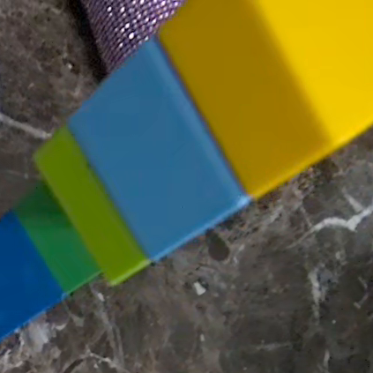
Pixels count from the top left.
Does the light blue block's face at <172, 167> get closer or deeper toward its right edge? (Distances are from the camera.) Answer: Closer.
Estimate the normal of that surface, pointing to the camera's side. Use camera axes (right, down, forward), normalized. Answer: x=-0.35, y=0.31, z=-0.89
